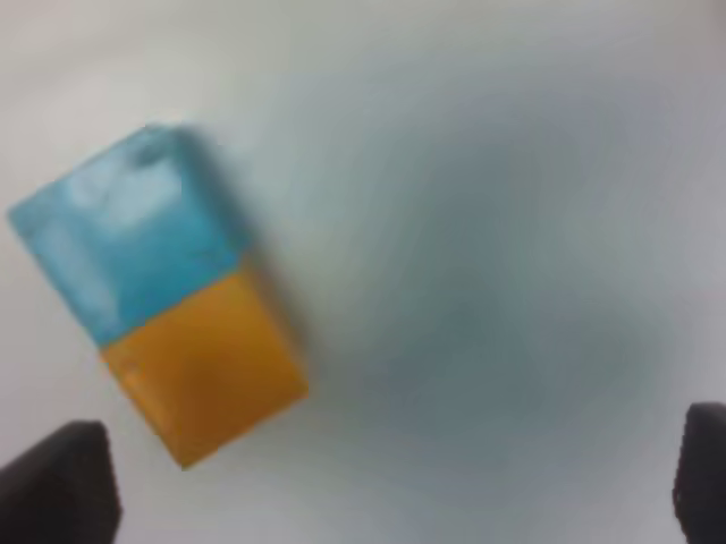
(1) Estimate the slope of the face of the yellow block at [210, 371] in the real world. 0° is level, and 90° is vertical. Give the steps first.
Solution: Normal (right, down, forward): (0.12, 0.16, -0.98)
Up: (0.13, 0.22, -0.97)
Result: 4°
